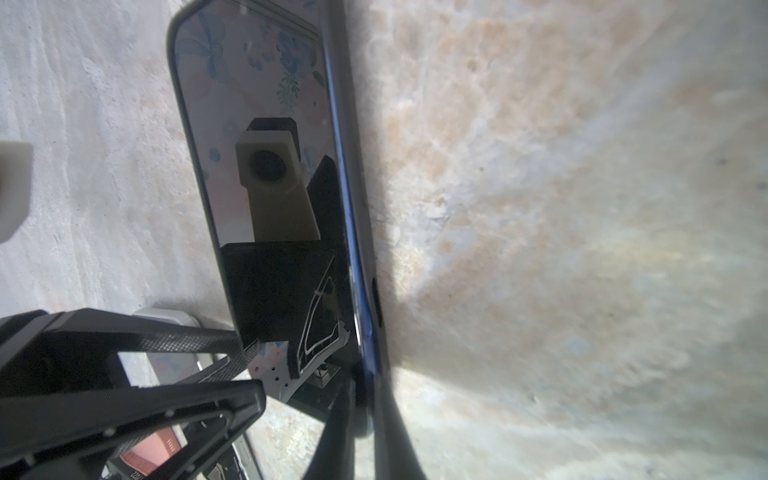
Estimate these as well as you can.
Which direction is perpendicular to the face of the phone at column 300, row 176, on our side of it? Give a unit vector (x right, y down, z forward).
[-0.31, 0.27, -0.91]
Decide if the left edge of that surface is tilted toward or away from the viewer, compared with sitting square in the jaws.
away
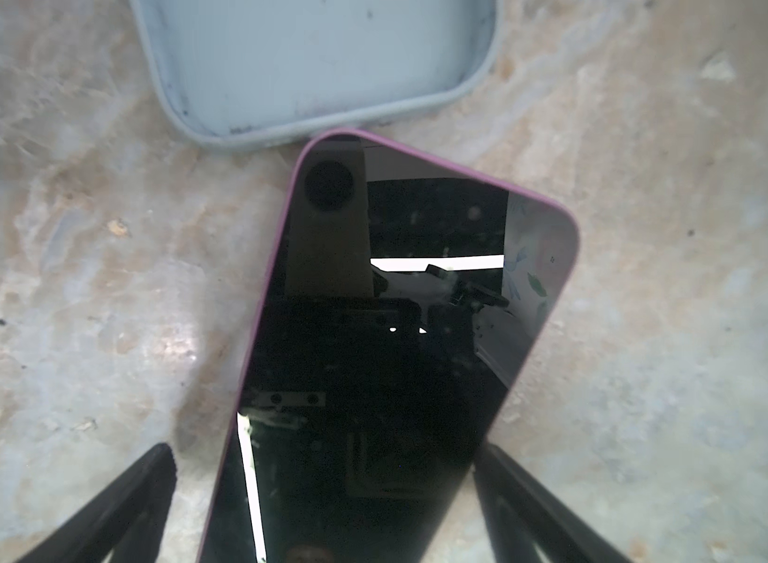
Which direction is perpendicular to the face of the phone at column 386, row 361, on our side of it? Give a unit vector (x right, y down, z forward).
[0.19, 0.23, -0.95]
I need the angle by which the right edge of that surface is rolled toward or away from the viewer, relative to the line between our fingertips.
0 degrees
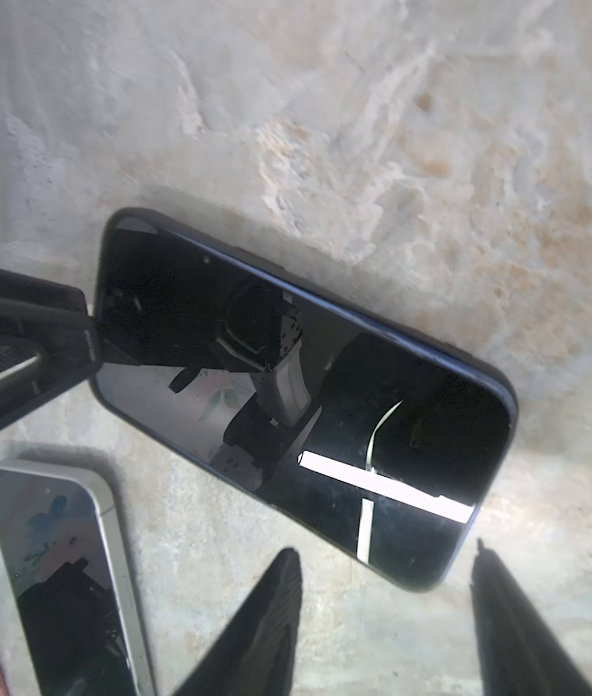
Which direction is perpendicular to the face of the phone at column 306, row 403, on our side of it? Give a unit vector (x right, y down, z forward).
[-0.45, 0.21, -0.87]
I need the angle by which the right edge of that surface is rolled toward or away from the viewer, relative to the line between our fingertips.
15 degrees toward
